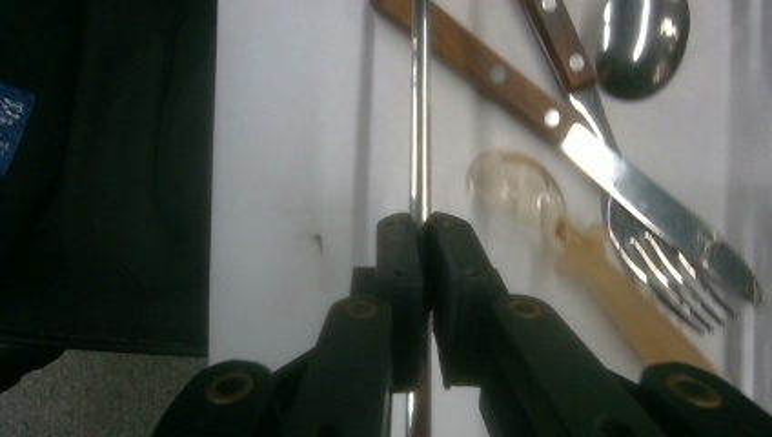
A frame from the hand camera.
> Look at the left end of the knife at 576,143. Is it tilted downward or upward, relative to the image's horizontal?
Up
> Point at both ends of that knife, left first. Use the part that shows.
422,19 and 768,298
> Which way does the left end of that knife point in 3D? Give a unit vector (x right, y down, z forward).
x=-0.79, y=-0.62, z=-0.03
